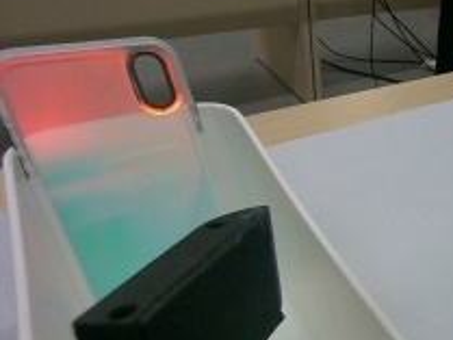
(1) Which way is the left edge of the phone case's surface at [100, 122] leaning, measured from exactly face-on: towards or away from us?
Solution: Towards us.
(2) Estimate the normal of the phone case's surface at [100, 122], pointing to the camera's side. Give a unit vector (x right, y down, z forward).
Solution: x=0.35, y=0.16, z=-0.92
